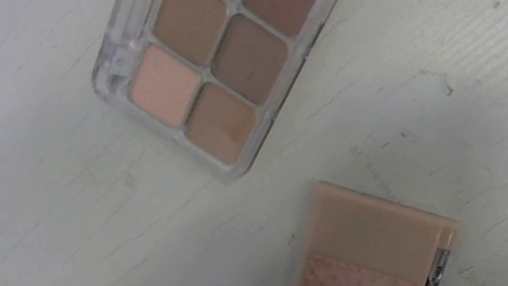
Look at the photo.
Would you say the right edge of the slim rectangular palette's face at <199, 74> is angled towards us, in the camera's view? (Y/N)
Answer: Y
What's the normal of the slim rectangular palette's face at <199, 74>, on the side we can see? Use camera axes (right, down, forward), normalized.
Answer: x=-0.39, y=0.04, z=-0.92
